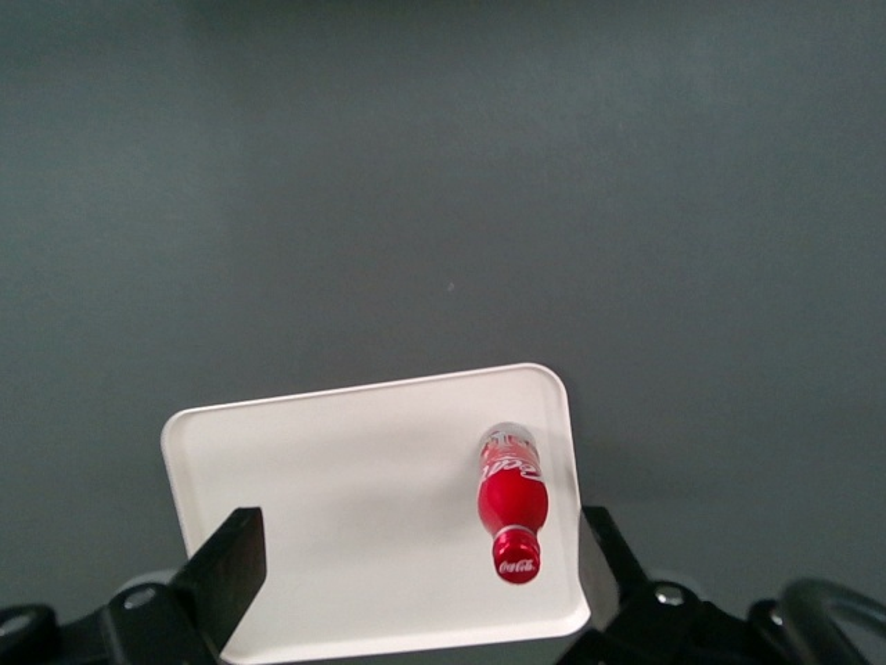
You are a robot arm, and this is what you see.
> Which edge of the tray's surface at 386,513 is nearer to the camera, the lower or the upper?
The upper edge.
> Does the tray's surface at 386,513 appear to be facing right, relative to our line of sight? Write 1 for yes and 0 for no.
0
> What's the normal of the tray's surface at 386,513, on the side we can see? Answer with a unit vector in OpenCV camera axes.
x=-0.07, y=0.12, z=-0.99
